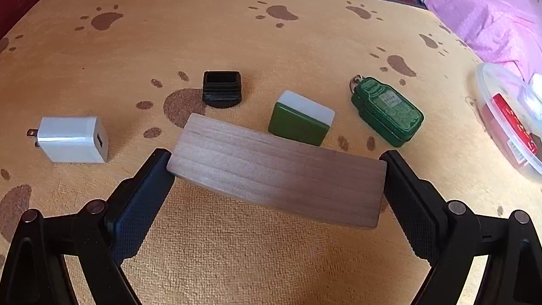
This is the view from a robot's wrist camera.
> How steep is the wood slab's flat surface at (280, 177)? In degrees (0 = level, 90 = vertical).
18°.
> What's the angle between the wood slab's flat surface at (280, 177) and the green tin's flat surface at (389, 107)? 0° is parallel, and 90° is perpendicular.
17°.
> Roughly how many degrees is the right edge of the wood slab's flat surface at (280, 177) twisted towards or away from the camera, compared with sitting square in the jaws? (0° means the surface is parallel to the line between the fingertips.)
0°.
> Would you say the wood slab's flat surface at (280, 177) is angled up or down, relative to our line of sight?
Up.
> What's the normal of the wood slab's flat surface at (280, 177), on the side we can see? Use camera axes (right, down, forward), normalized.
(-0.01, -0.33, -0.94)
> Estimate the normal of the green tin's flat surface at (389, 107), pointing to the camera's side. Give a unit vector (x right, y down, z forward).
(0.18, -0.52, -0.84)
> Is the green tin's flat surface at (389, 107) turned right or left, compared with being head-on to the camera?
Right.
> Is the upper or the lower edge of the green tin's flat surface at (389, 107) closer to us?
The lower edge.
